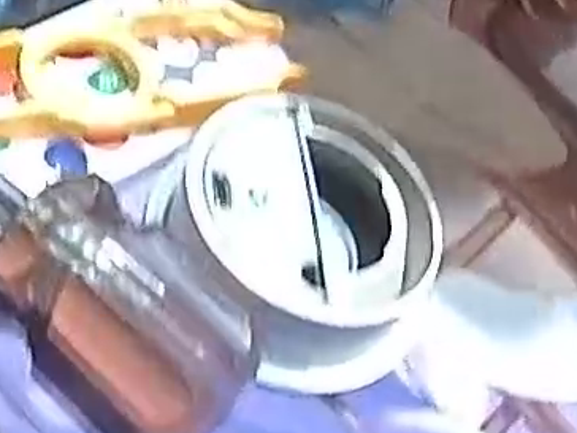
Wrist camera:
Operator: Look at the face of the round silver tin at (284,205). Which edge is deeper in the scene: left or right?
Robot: Right
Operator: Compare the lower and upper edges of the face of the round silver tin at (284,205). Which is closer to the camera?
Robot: Lower
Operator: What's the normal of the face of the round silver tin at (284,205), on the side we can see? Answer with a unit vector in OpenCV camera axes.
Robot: x=0.32, y=-0.57, z=-0.76
